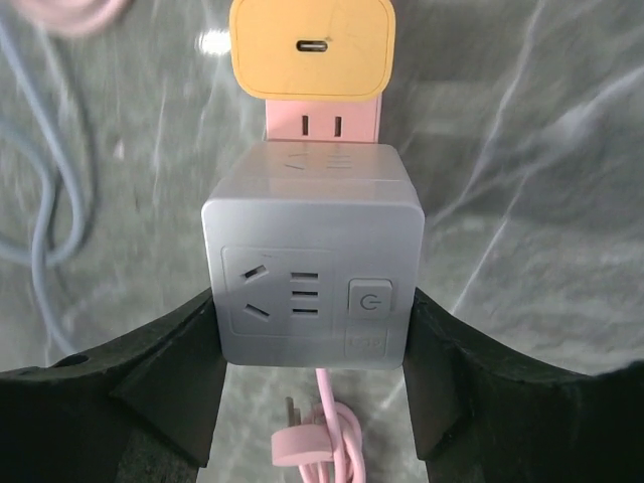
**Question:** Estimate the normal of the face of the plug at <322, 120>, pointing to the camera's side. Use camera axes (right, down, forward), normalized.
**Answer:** [-0.29, 0.56, -0.78]

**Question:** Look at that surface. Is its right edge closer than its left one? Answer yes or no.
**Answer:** yes

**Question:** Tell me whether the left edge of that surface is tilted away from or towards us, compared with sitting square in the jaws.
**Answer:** away

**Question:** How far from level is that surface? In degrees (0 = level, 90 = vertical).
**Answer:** 8 degrees

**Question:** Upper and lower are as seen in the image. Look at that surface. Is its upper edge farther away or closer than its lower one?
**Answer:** closer

